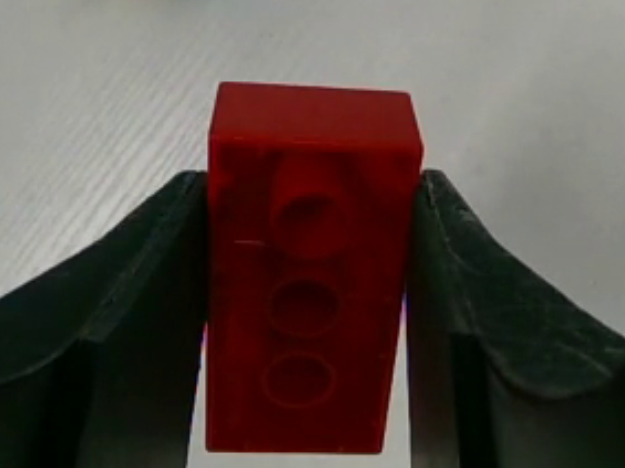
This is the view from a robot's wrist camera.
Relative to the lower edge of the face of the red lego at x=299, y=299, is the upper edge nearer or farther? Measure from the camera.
Nearer

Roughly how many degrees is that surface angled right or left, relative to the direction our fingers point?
0 degrees

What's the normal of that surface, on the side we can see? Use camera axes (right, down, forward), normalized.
[-0.02, 0.58, -0.82]

